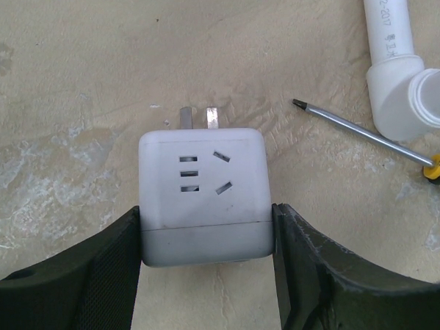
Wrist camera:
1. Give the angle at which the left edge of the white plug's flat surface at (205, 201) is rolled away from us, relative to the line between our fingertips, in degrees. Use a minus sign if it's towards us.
-7
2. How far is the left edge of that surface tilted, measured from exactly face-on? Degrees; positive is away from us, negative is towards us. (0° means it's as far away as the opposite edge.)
-3
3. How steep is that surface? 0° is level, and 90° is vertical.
2 degrees
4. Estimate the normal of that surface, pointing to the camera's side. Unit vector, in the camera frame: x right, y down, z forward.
x=0.10, y=-0.12, z=-0.99
